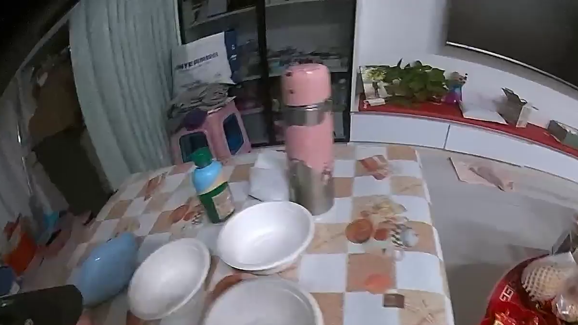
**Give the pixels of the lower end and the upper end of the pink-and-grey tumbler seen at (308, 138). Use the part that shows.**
(313, 215) and (307, 63)

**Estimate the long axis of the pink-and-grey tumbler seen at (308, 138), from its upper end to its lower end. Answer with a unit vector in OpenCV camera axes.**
[0.11, 0.89, 0.44]

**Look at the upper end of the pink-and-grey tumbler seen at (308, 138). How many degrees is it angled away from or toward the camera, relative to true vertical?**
2 deg away

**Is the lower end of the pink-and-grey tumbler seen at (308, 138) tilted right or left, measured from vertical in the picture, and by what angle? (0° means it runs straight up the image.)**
2 deg right

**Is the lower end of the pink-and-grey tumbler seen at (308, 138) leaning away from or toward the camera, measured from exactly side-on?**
Away

